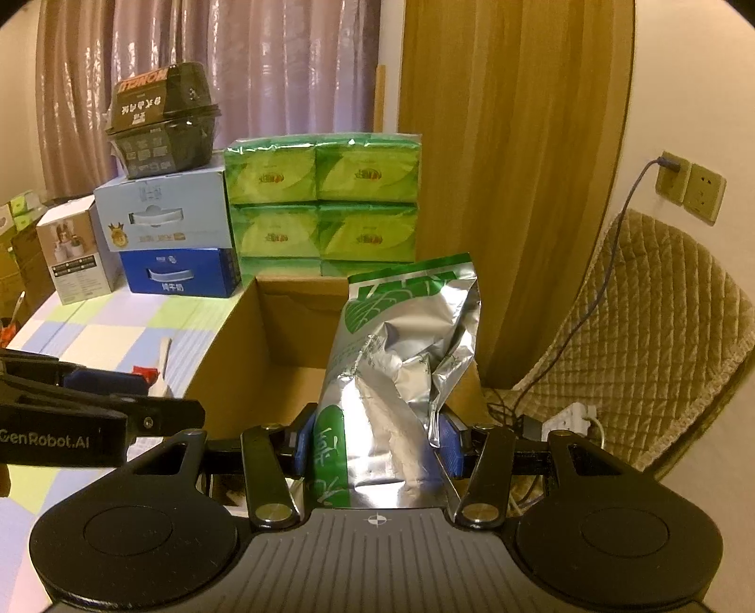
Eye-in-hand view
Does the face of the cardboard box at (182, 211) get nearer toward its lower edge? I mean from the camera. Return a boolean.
False
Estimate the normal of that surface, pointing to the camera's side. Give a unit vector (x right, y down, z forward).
x=-0.04, y=0.56, z=-0.82
